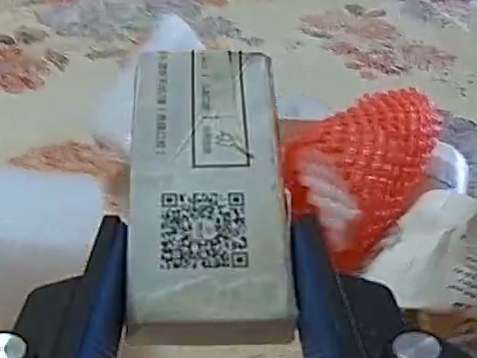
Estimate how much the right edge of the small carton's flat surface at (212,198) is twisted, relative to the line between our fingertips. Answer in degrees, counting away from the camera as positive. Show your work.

Normal (right, down, forward): [0.06, -0.50, -0.86]
Line between the fingertips: [1.00, 0.00, 0.06]
Result: 1

